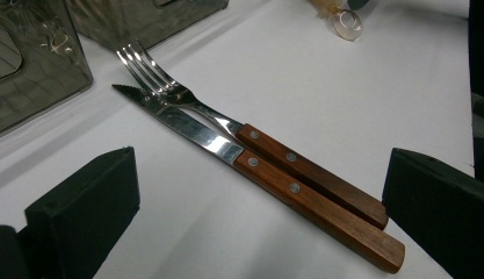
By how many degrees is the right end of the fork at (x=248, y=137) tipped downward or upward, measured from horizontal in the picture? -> 31° downward
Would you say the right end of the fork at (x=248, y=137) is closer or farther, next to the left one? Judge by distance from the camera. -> closer
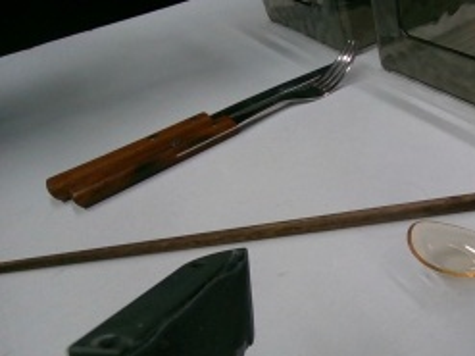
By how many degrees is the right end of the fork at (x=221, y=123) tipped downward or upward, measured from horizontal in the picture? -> 23° upward
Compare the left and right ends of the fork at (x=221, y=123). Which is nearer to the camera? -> the left end
